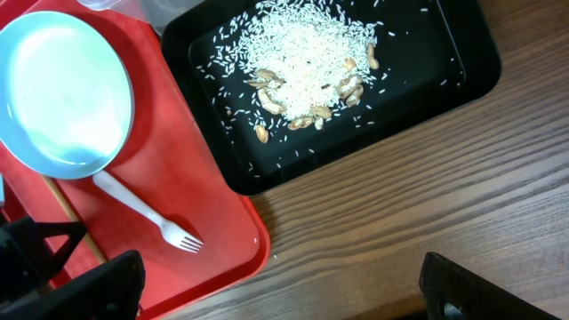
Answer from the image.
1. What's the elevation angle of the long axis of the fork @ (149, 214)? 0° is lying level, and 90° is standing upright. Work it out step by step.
Ends: right (198, 251); left (96, 173)
Axis, left to right (right, down, forward): [0.79, 0.61, 0.01]
Up: [-0.12, 0.19, -0.98]
Result: 0°.
